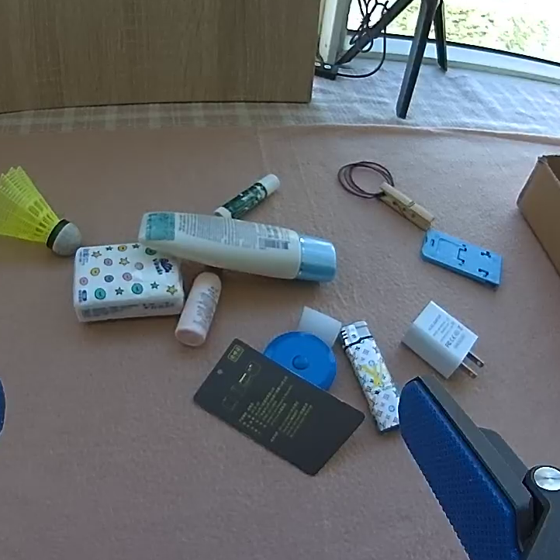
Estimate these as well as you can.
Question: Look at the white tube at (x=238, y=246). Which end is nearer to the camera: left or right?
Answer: The left end.

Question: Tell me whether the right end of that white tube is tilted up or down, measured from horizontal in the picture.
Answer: Down.

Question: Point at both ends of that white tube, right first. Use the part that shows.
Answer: (x=337, y=265) and (x=140, y=226)

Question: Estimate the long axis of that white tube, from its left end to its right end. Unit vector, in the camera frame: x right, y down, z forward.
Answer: [0.95, 0.18, 0.25]

